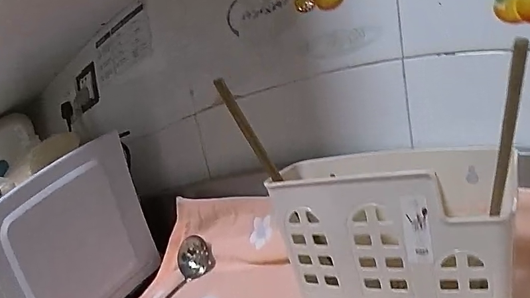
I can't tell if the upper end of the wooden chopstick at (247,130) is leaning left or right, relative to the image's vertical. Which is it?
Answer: left
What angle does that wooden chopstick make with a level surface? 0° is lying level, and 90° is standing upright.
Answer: 73°
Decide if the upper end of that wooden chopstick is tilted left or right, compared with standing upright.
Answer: left
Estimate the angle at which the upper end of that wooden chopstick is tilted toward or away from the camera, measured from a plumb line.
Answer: 0°
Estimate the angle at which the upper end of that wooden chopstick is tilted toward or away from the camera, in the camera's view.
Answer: toward by 4°
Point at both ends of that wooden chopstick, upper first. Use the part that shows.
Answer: (216,78) and (279,182)
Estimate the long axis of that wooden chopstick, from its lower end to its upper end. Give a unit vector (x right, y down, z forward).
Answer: (-0.54, -0.83, -0.13)
